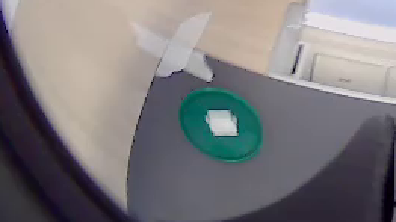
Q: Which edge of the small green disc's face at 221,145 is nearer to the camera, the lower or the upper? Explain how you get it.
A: Normal (right, down, forward): x=-0.21, y=-0.44, z=-0.87
Result: lower
